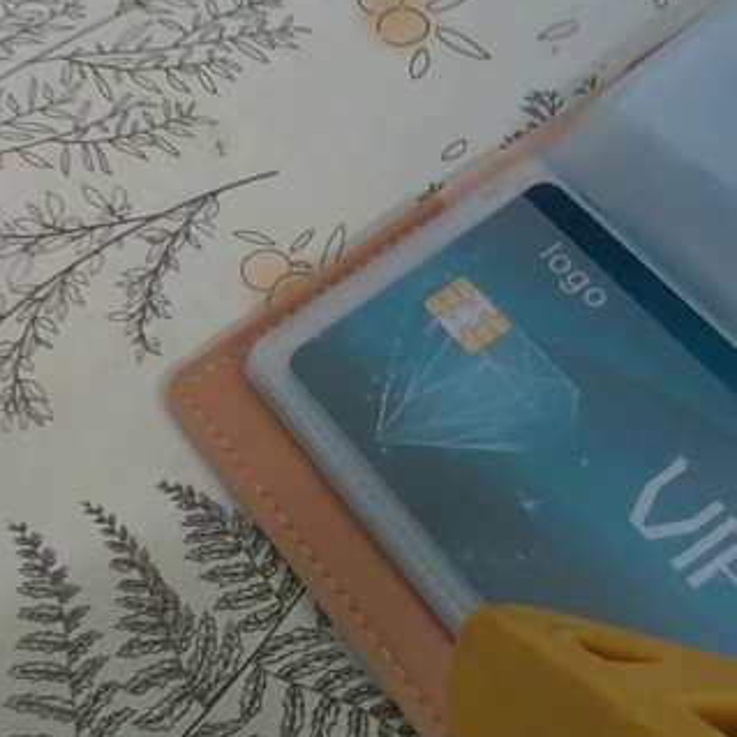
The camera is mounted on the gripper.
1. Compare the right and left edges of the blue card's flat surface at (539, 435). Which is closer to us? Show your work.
Normal (right, down, forward): x=0.21, y=-0.28, z=-0.94
Result: the left edge
